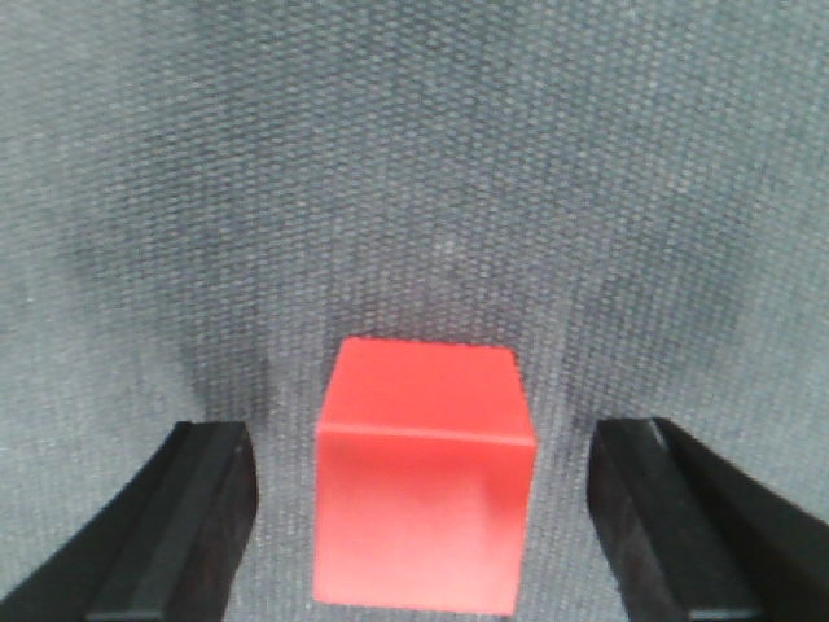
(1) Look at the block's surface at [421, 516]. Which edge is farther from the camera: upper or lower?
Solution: lower
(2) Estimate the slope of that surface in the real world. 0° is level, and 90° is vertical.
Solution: 3 degrees
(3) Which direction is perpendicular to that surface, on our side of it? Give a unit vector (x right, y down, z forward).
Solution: x=-0.03, y=0.31, z=-0.95
